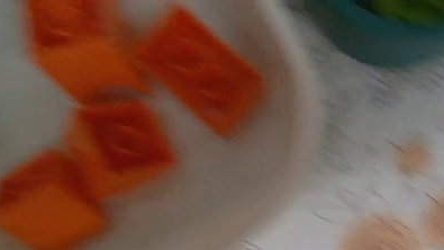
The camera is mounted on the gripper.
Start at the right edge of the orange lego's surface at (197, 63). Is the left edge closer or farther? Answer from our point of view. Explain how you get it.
Normal (right, down, forward): (-0.27, -0.14, -0.95)
Result: Farther

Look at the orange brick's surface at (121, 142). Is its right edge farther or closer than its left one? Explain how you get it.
Normal (right, down, forward): (0.35, -0.38, -0.86)
Result: Farther

